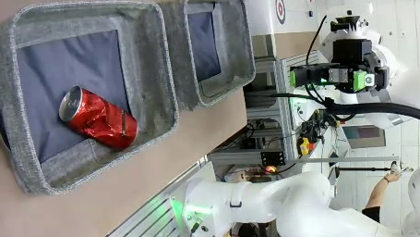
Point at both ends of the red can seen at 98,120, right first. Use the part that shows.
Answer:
135,139 and 61,100
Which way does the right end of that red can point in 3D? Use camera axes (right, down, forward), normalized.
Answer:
(0.61, 0.43, 0.67)
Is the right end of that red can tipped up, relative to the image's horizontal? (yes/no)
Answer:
No
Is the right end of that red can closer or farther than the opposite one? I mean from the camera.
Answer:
Farther
